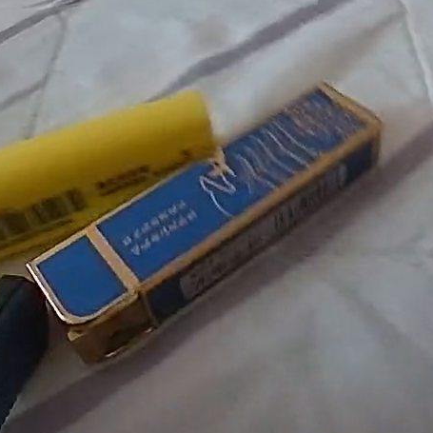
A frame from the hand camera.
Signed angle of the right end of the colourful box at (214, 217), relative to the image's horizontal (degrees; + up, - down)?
35
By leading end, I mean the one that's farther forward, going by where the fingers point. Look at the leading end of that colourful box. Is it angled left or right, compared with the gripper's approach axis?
Right
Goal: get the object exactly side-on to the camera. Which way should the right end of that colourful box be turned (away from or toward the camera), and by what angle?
Turn it toward the camera by 20 deg
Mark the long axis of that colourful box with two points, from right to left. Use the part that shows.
(368, 106) and (59, 325)
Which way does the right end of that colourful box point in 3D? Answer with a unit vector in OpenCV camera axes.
x=0.77, y=-0.55, z=0.31
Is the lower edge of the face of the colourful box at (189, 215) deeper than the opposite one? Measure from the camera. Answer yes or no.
No
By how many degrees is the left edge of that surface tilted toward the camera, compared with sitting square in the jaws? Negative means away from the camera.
2
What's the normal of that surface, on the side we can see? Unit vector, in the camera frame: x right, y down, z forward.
x=-0.05, y=-0.57, z=-0.82
